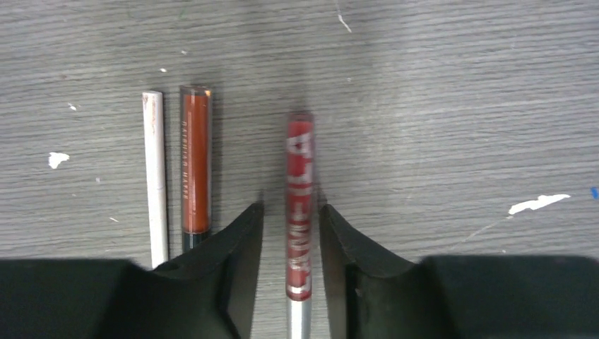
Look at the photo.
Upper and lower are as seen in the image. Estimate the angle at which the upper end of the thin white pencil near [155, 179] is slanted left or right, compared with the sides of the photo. 3° left
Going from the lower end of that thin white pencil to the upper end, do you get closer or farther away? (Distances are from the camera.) Closer
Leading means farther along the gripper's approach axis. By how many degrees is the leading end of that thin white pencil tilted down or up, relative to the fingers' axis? 61° up
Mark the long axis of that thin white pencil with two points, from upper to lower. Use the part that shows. [152, 91] and [160, 267]
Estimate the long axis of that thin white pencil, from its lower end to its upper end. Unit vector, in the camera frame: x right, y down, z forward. [0.12, -0.93, -0.34]
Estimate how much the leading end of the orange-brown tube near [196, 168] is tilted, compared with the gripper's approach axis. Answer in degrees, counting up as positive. 57
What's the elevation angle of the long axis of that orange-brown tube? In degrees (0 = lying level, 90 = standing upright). 3°
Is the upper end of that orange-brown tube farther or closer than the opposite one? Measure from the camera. Closer
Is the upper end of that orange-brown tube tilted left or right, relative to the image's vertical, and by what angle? 1° left
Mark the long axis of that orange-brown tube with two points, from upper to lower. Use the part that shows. [196, 86] and [197, 250]
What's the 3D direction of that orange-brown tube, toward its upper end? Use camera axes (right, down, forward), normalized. [0.09, -0.96, -0.27]
